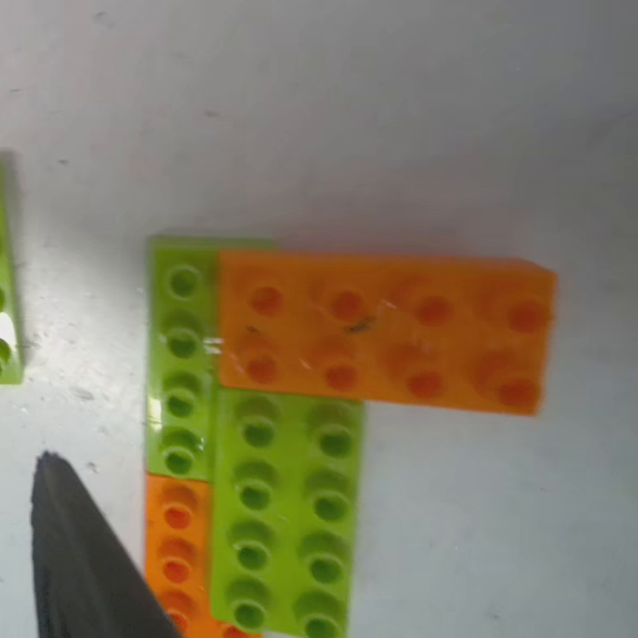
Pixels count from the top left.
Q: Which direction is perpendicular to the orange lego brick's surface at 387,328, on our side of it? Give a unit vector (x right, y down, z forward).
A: [0.43, 0.33, -0.84]
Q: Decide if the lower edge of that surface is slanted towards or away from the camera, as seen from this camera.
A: Away.
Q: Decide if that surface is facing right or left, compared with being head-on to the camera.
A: Right.
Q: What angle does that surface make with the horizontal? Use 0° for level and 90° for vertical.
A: 5 degrees.
